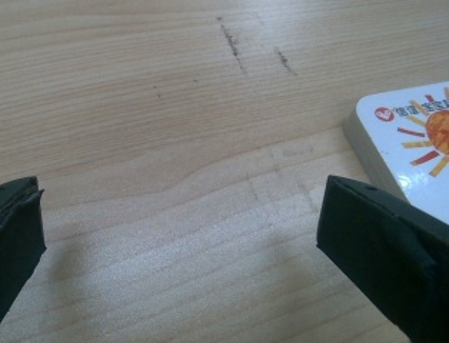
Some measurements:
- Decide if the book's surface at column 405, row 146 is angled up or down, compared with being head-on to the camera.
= up
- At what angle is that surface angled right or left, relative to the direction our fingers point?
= 4° left
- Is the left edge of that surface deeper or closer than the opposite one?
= closer
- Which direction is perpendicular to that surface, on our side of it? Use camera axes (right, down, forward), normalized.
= (0.17, -0.45, -0.88)
